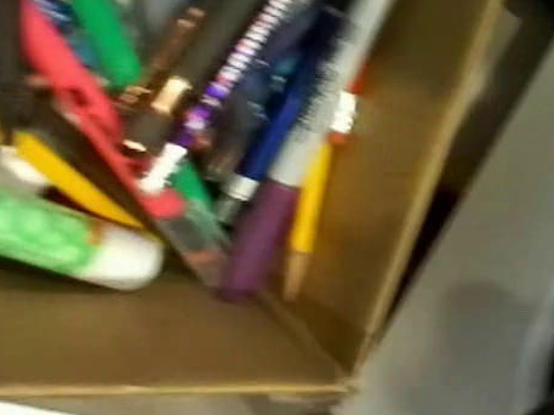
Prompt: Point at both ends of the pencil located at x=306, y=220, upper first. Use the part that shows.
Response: x=325, y=141 and x=287, y=301

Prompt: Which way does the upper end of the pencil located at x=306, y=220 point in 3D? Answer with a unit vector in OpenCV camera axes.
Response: x=0.20, y=-0.97, z=-0.11

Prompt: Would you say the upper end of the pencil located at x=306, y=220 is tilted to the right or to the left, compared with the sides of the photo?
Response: Right

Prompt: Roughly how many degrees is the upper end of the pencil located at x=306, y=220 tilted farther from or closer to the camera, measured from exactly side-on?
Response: Closer by 7°

